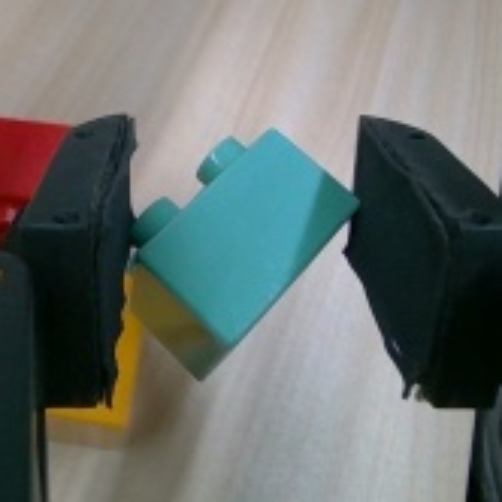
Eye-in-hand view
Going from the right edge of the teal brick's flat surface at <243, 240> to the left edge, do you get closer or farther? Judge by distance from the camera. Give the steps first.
Normal (right, down, forward): x=0.21, y=-0.30, z=-0.93
Result: closer
